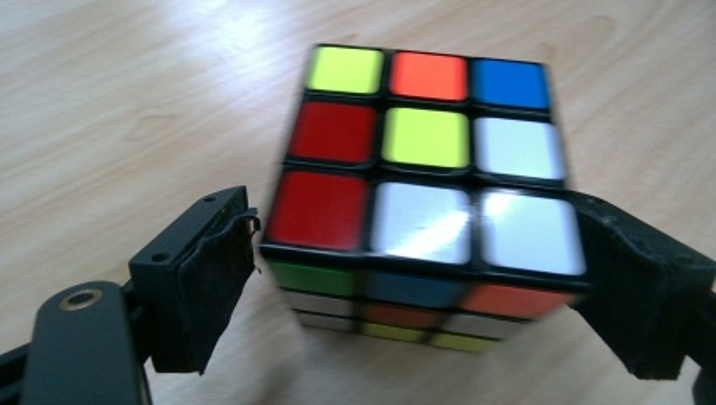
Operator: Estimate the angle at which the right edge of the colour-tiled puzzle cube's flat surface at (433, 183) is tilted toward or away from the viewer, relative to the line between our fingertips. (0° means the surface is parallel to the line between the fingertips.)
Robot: 0°
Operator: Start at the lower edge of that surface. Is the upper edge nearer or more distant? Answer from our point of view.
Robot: more distant
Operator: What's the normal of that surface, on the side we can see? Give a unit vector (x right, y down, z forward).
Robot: x=0.01, y=-0.50, z=-0.86
